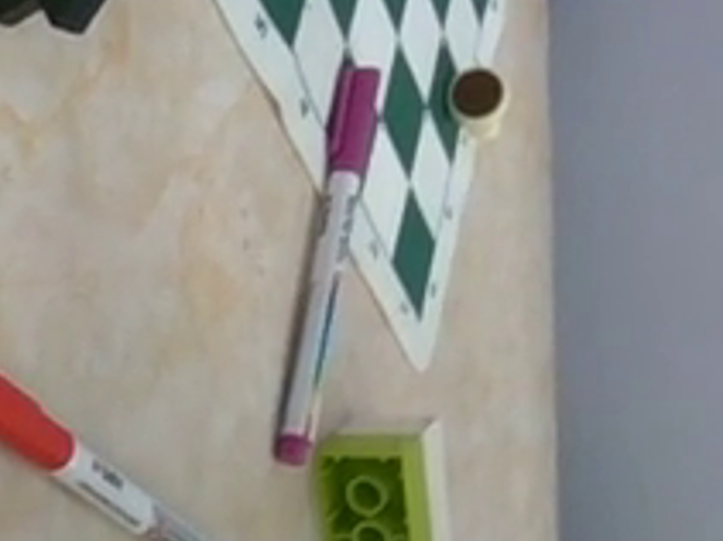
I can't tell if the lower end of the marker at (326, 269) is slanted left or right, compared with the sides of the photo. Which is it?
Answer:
left
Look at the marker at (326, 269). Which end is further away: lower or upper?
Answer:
upper
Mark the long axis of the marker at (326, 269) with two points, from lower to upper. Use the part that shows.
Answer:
(290, 464) and (365, 66)
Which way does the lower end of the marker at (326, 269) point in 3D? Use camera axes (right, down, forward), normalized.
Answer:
[-0.15, 0.89, -0.43]
